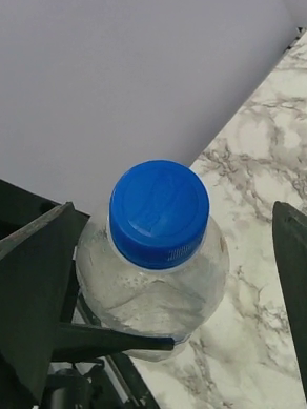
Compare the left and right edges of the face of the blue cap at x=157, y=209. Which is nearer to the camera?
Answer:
Right
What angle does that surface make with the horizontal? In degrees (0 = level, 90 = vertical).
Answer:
34°
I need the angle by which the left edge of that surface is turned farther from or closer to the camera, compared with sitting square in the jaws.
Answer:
3° farther
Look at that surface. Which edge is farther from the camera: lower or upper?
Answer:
Upper
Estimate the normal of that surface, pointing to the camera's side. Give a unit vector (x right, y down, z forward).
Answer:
[-0.15, -0.30, -0.94]
